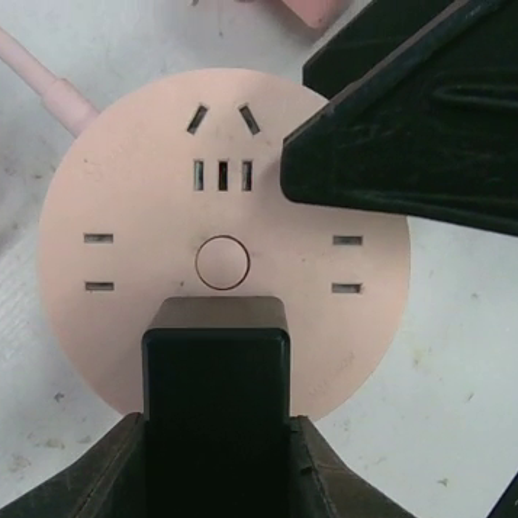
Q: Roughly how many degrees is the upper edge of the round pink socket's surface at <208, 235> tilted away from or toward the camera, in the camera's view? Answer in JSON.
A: {"direction": "toward", "degrees": 1}
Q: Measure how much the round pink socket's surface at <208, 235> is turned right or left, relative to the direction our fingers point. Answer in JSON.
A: {"direction": "left", "degrees": 2}
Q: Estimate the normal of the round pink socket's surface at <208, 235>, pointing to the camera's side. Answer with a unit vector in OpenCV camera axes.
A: x=-0.01, y=0.05, z=-1.00
